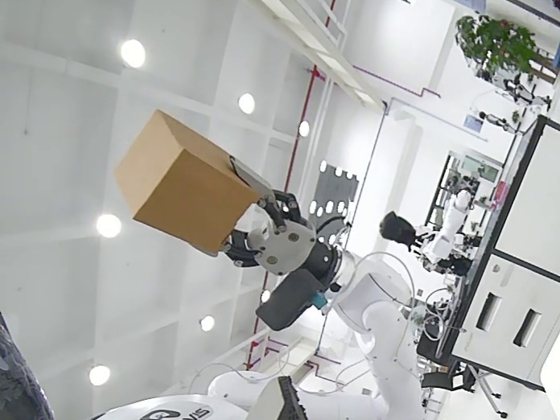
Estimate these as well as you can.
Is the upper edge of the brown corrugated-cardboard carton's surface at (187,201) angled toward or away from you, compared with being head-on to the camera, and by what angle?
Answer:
Toward by 31 degrees
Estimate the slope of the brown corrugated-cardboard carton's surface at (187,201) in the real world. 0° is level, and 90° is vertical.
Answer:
40 degrees
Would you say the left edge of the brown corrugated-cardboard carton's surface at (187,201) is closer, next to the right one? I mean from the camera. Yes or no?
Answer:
Yes
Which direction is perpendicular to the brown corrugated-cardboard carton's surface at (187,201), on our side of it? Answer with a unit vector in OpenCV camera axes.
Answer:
(0.37, 0.51, -0.78)
